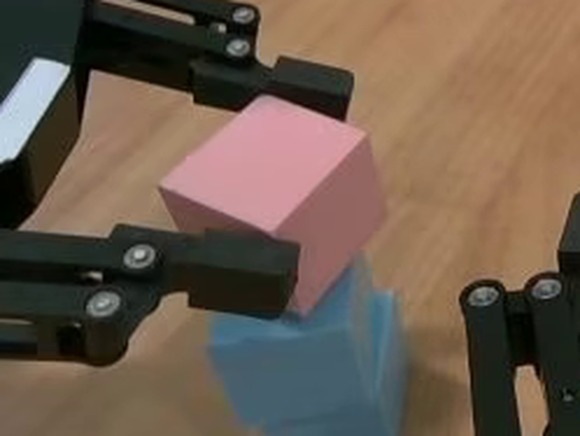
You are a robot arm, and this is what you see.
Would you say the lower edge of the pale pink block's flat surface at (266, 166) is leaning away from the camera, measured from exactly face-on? nope
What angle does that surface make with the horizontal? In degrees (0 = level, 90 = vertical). 7°
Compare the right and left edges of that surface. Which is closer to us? right
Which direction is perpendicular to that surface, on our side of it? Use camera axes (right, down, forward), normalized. [-0.22, -0.61, -0.76]
